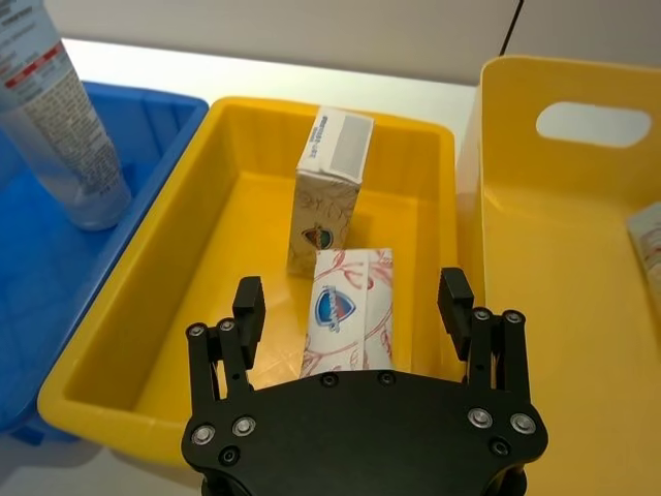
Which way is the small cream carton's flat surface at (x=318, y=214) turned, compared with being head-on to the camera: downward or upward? Downward
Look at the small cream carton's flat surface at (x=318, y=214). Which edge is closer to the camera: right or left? The right edge
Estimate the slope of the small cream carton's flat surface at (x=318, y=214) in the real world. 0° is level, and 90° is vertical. 82°
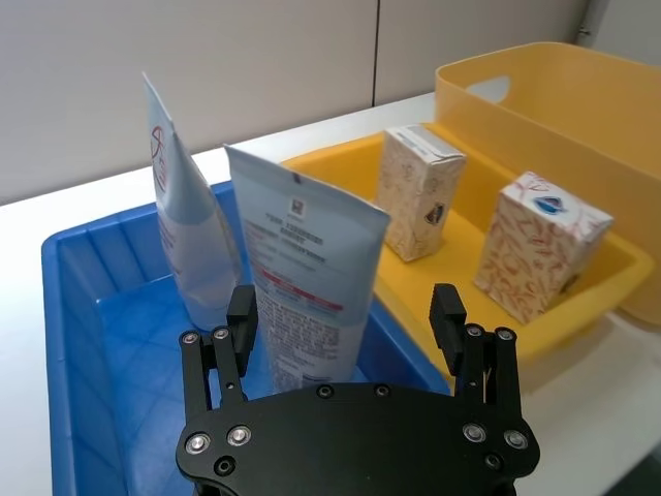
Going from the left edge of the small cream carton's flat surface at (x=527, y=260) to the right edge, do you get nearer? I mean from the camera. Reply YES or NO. YES
